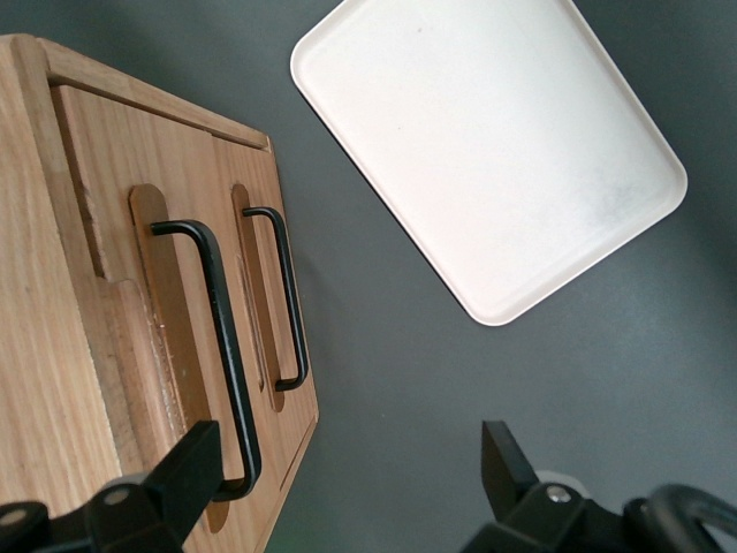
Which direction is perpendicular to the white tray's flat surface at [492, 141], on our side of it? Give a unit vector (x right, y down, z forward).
(-0.11, 0.19, -0.98)
